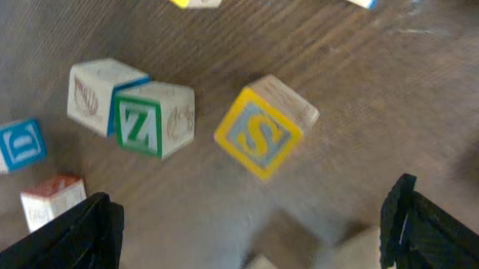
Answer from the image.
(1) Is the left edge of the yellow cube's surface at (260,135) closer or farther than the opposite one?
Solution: Farther.
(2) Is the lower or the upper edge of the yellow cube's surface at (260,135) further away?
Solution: Lower.
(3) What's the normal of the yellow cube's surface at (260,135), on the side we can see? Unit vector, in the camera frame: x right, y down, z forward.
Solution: [-0.44, 0.29, -0.85]
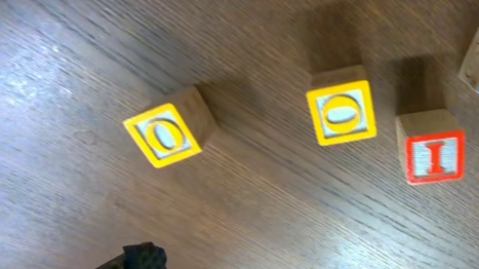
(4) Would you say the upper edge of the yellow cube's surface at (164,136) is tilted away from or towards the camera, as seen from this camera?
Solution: Towards.
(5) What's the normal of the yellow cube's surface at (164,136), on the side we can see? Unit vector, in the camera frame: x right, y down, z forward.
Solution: [-0.22, 0.41, -0.89]
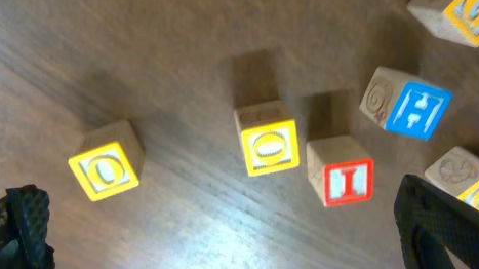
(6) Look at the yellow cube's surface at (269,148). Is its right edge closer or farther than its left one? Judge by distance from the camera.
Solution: Farther.
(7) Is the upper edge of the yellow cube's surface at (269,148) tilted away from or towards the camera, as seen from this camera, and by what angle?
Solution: 29 degrees towards.
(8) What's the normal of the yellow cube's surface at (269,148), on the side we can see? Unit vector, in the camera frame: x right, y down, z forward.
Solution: [0.09, 0.45, -0.89]
